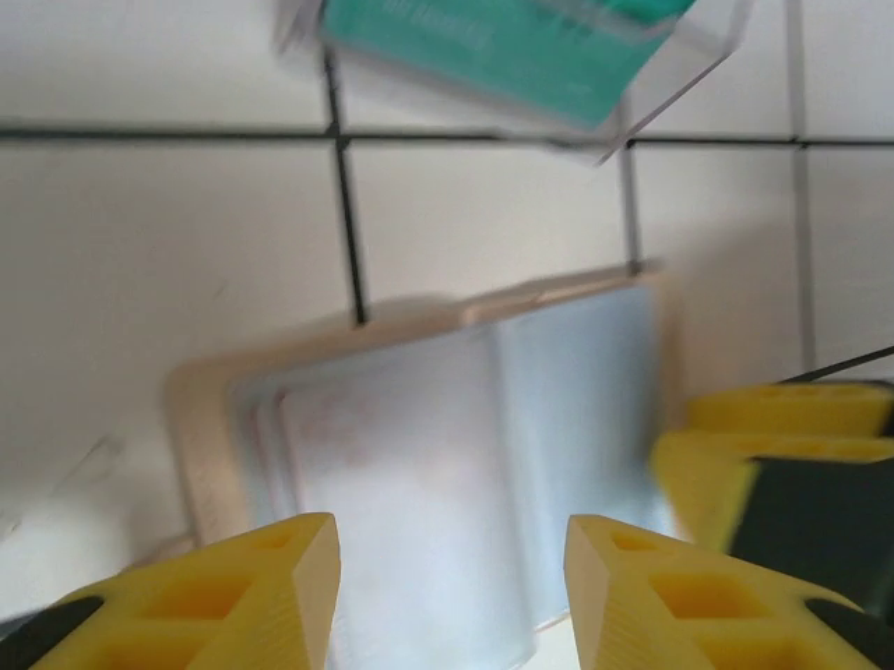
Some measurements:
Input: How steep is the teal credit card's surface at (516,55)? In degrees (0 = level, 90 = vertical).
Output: 64°
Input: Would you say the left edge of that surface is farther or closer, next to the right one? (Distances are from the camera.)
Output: Closer
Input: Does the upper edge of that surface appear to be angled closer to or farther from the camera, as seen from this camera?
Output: Closer
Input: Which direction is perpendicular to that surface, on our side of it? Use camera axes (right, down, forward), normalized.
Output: x=0.10, y=0.91, z=-0.41
